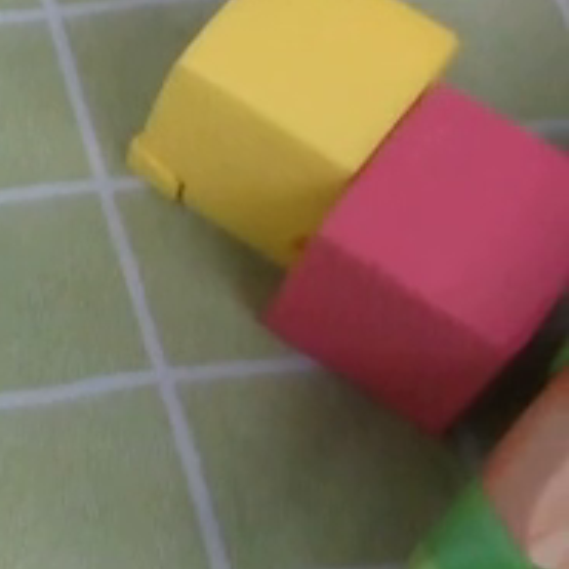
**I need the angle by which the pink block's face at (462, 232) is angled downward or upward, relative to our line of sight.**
Upward by 29 degrees.

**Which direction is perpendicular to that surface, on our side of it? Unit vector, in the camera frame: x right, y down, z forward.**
[0.21, -0.45, -0.87]

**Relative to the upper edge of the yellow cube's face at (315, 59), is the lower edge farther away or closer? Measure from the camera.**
Closer.

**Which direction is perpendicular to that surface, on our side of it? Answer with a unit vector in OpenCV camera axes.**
[0.24, -0.44, -0.86]

